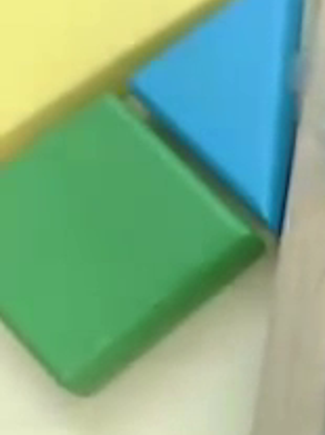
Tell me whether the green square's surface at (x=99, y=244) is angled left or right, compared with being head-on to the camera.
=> left
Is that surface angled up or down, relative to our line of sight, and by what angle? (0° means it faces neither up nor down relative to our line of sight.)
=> 25 deg up
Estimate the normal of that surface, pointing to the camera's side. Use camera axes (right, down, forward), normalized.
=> x=-0.40, y=-0.40, z=-0.82
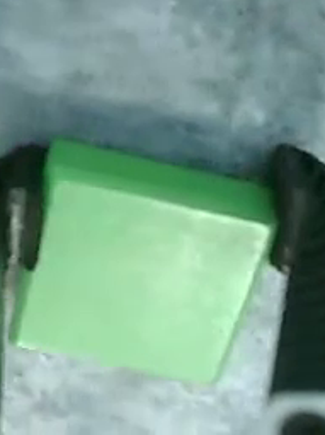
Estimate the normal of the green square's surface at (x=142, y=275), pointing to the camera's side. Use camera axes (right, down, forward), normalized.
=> x=0.00, y=0.61, z=-0.80
